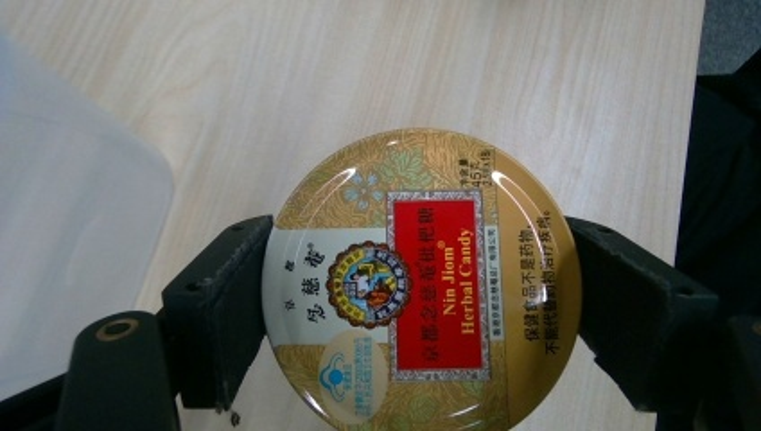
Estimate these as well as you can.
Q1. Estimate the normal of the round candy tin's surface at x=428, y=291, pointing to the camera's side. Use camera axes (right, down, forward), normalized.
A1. [-0.02, -0.10, -1.00]

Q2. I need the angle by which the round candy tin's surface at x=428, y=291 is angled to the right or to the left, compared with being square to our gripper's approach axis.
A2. left by 1°

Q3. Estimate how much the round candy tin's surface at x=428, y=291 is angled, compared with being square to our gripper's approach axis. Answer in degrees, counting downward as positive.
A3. -23

